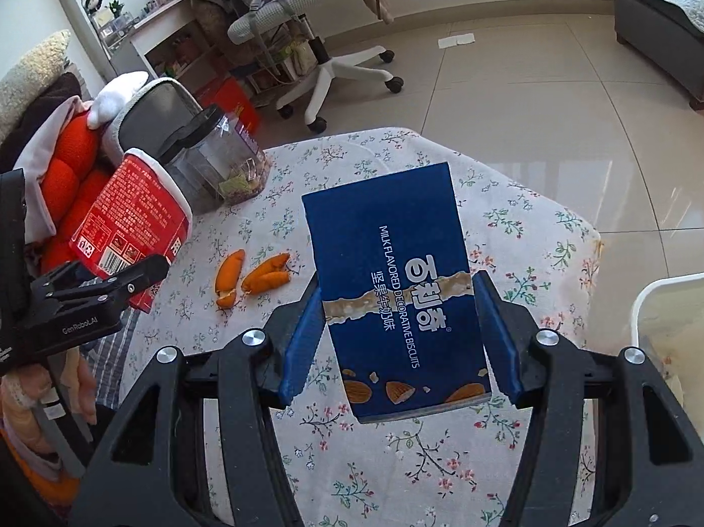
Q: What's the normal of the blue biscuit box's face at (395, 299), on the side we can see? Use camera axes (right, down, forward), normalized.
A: (-0.21, 0.09, -0.97)
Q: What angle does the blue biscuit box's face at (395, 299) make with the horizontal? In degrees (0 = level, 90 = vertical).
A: 37°
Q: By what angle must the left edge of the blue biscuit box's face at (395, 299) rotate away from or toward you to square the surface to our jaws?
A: Turn it toward me by 3°
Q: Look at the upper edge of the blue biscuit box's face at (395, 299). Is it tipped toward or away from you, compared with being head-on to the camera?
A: Toward
